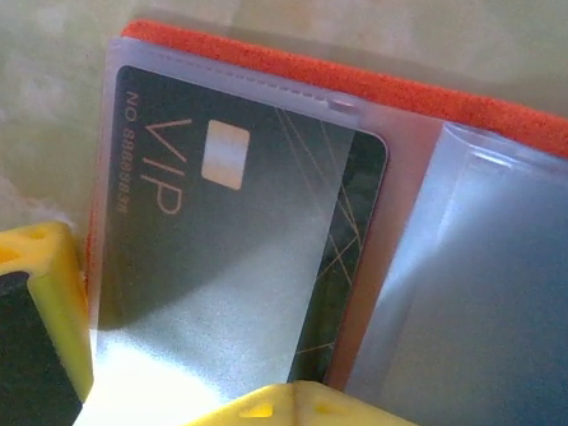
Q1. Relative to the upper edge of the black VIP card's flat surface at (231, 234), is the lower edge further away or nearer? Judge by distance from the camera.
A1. further away

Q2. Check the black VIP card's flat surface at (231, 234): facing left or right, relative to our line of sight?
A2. left

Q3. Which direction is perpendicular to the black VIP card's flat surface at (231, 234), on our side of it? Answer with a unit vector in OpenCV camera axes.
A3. x=-0.48, y=0.23, z=-0.85

